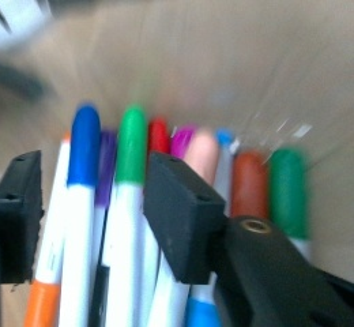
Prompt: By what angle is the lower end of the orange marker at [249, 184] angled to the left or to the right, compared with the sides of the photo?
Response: 0°

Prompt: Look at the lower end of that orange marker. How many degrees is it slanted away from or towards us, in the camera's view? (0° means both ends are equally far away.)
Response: towards by 15°

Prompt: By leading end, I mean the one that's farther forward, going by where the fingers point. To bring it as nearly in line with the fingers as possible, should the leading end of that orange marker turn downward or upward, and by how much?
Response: turn it down by 57°

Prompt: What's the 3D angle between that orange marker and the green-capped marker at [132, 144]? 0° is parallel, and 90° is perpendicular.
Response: 2°

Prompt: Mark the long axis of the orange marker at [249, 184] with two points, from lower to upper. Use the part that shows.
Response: [249, 217] and [249, 152]

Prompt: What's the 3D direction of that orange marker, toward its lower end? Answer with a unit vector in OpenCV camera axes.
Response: x=-0.06, y=0.95, z=-0.30

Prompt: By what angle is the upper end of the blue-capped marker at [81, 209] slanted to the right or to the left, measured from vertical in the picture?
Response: right by 4°

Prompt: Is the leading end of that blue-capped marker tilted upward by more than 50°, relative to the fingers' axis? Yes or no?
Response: yes

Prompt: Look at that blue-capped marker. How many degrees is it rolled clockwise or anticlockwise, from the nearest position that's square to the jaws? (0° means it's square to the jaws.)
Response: clockwise by 6°

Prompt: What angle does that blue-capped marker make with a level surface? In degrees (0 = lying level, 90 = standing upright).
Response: 1°

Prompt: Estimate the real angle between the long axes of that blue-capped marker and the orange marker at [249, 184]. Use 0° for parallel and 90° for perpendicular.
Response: 5°

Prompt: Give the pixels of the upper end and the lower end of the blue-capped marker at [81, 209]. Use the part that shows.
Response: [89, 104] and [72, 326]

